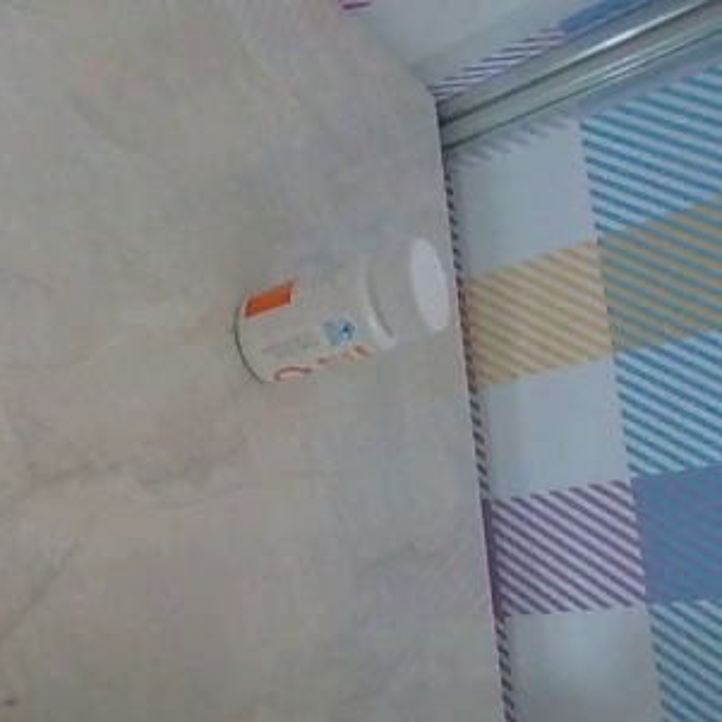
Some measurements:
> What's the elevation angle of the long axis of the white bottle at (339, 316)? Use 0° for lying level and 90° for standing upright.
88°.
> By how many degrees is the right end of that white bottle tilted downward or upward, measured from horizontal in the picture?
17° upward.
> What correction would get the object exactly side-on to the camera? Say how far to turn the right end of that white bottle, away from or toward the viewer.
Turn it 21° away from the viewer.
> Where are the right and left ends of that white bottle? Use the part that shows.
(447, 284) and (239, 346)
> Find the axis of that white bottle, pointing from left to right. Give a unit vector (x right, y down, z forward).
x=0.91, y=-0.22, z=-0.35
